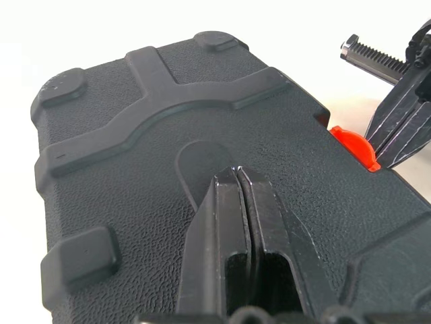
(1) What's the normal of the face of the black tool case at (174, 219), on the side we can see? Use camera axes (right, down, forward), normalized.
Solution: (-0.03, -0.58, -0.82)
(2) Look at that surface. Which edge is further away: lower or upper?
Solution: the upper edge
